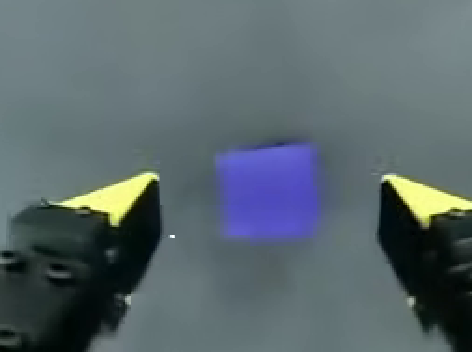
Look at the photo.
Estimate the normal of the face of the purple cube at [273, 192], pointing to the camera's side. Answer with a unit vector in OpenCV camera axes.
x=-0.26, y=0.07, z=-0.96
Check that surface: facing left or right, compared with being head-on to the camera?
left
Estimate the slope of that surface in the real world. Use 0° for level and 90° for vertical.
2 degrees
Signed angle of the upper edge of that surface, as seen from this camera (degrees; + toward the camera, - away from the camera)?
7
